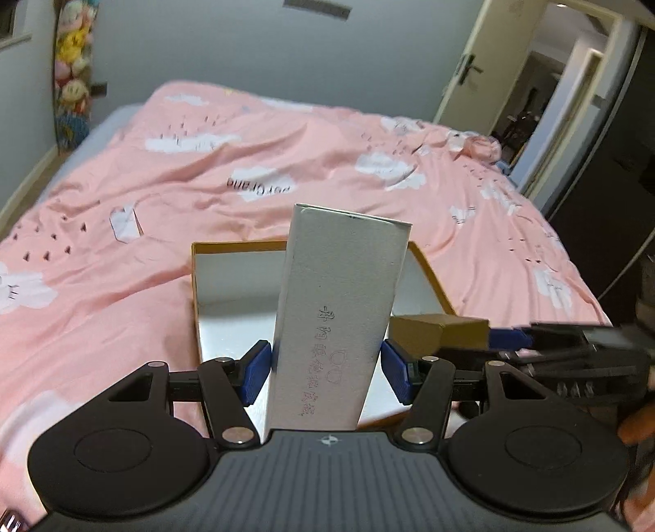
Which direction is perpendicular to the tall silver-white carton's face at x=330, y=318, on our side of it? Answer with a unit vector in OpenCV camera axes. [0.02, 0.22, -0.97]
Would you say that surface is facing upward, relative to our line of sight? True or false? False
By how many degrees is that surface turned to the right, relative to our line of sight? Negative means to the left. 2
